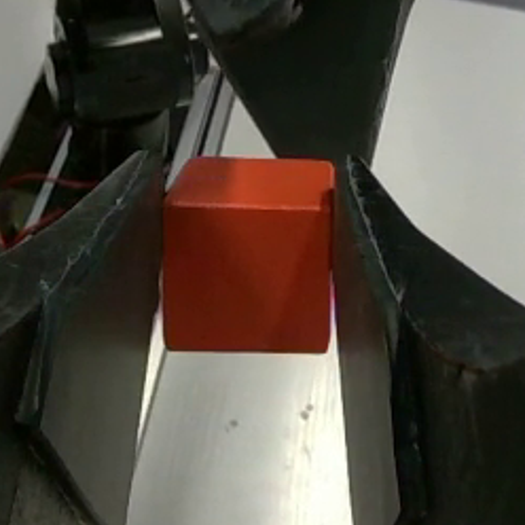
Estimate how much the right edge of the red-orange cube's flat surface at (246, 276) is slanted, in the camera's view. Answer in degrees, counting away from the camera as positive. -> -4
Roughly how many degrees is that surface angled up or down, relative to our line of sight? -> down by 29°
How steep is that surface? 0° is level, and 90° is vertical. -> 61°
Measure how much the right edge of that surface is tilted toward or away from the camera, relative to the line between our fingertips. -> toward the camera by 1°
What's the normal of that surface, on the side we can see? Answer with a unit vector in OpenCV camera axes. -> [-0.05, 0.47, -0.88]
